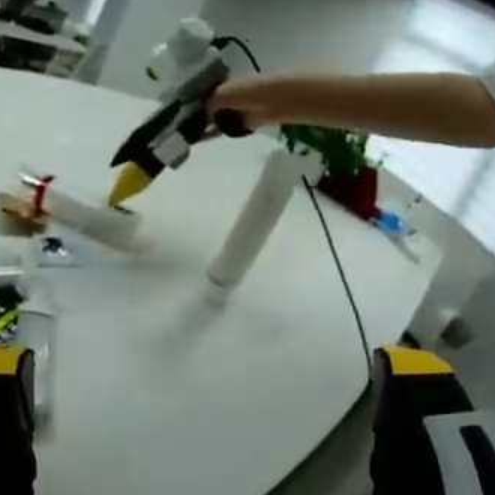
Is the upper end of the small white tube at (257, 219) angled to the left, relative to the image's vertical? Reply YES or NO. NO
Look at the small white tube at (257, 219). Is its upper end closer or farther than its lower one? Closer
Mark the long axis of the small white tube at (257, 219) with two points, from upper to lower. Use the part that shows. (293, 151) and (218, 286)
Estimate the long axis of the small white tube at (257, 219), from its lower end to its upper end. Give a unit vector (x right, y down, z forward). (0.45, -0.79, -0.42)
